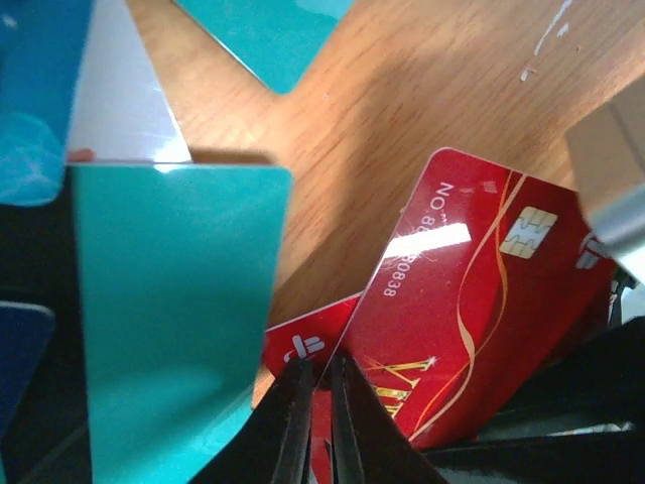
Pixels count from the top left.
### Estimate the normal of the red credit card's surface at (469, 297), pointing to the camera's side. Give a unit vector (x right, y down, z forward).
(0.12, 0.43, -0.89)

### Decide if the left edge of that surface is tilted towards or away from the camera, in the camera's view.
Towards.

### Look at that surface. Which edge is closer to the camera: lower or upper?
Upper.

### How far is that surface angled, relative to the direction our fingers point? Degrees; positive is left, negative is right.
-7

